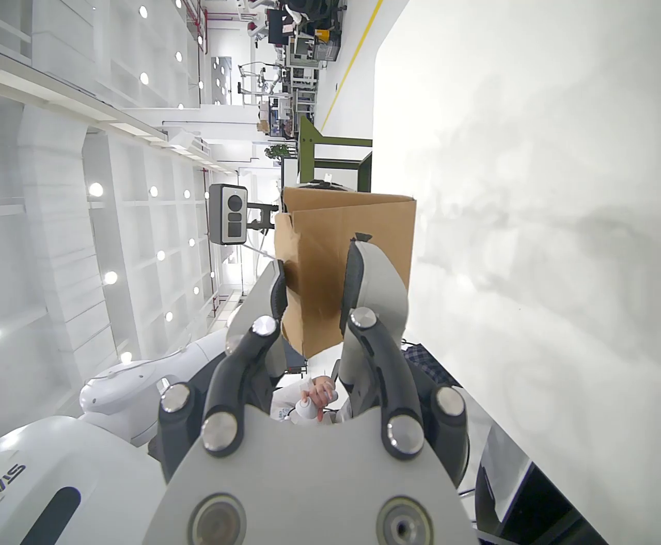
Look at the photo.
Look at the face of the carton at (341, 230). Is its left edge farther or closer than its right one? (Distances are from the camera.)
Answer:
closer
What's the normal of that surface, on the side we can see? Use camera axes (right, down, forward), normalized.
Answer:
x=0.57, y=0.15, z=-0.81
